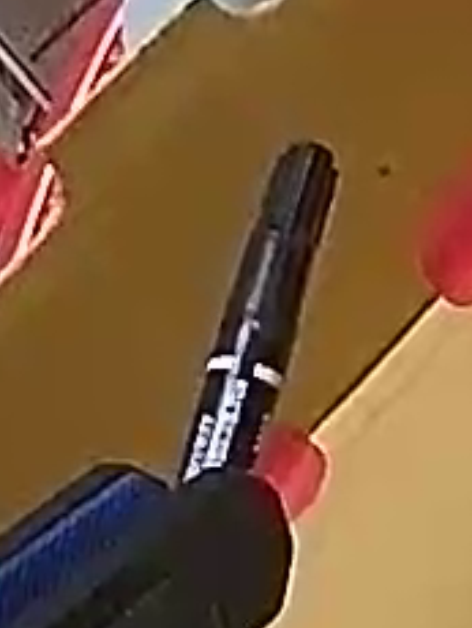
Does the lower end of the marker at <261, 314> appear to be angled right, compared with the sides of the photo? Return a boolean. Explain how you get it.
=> Ends: lower <210, 488>; upper <316, 141>
Result: false
